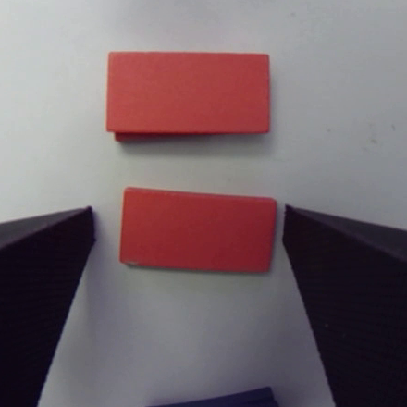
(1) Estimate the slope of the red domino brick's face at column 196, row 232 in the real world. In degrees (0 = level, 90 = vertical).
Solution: 2 deg
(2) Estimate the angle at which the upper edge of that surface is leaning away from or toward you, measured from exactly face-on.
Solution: 11 deg toward
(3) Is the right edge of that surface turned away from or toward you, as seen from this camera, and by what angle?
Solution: 3 deg away
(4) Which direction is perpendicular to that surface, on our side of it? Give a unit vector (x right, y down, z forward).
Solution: (0.07, 0.13, -0.99)
